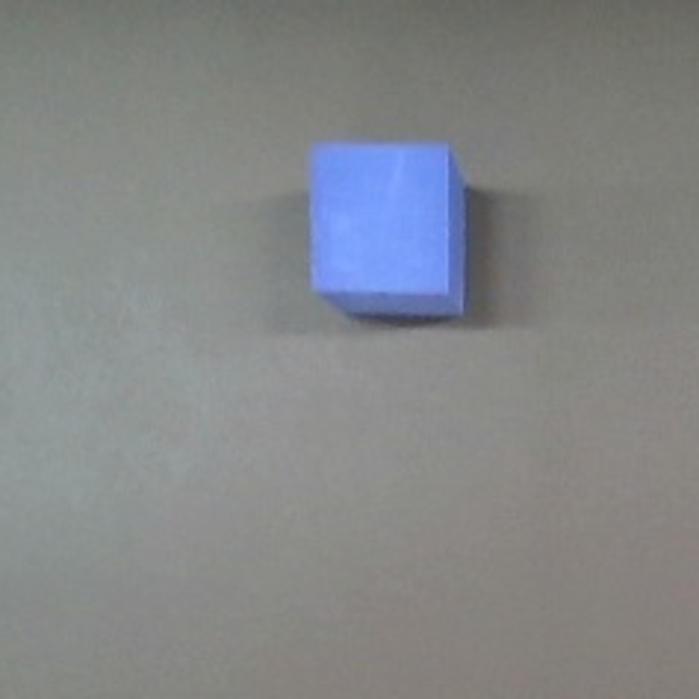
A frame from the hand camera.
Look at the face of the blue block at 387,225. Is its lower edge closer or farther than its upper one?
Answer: closer
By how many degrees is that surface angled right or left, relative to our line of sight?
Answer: 6° left
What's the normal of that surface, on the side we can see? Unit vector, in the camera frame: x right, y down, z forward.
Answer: [-0.14, -0.08, -0.99]
